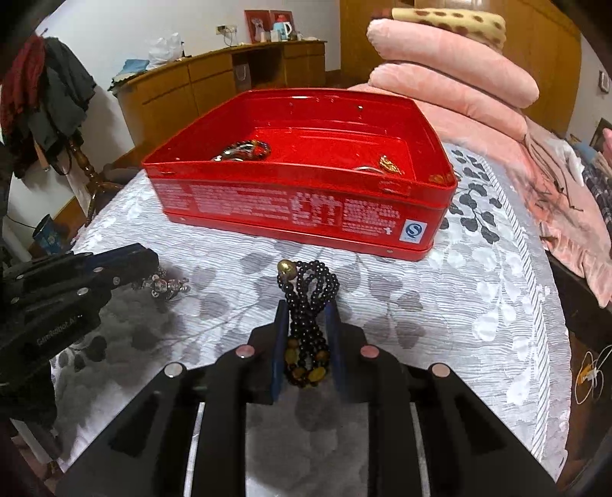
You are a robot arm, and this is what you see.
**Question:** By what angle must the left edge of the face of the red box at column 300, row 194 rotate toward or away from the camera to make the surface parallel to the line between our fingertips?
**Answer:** Turn it toward the camera by 14°.

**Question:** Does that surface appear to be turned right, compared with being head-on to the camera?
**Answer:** No.

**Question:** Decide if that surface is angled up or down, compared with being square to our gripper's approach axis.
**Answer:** Down.

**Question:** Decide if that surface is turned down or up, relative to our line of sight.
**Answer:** Down.

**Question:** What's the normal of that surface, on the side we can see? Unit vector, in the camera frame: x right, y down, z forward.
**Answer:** [-0.24, 0.75, -0.62]

